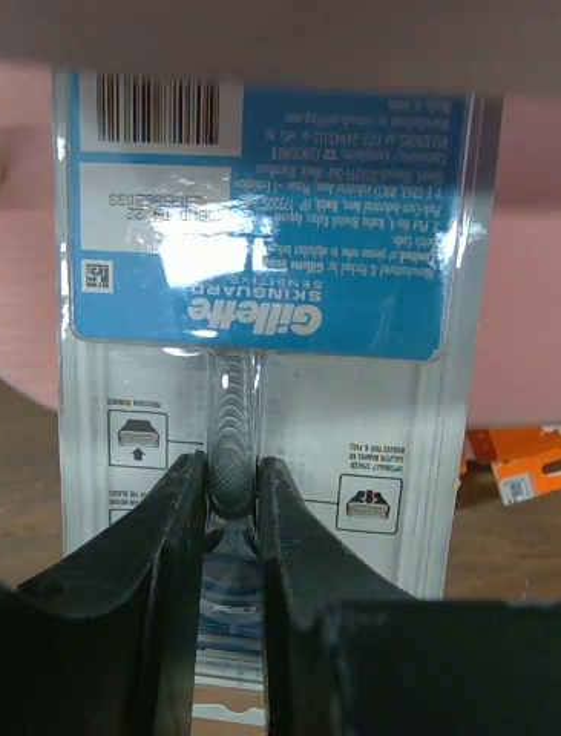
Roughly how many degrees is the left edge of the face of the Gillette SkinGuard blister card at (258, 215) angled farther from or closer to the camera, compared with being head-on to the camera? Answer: Farther by 6°.
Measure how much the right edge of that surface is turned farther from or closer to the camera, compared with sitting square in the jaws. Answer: Closer by 6°.
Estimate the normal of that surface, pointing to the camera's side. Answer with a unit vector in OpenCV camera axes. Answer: [-0.07, 0.22, -0.97]
